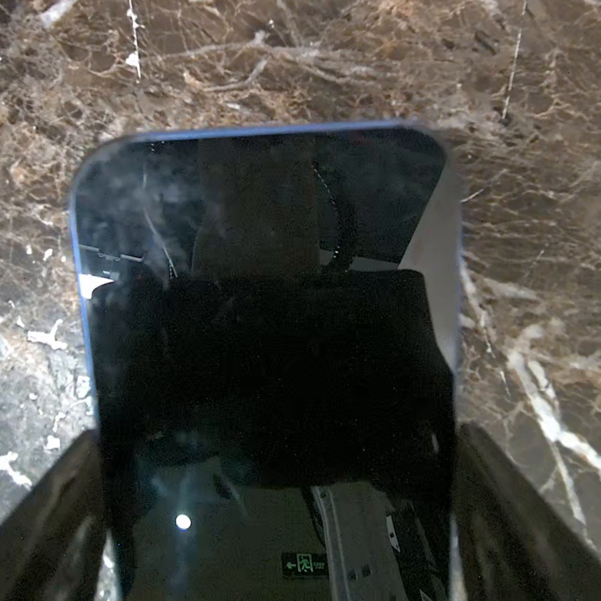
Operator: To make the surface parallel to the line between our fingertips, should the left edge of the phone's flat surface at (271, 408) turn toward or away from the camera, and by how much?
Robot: 0 degrees
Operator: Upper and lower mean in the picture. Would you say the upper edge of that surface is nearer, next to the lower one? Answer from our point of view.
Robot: yes
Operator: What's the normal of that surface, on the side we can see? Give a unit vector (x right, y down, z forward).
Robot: (0.05, 0.23, -0.97)
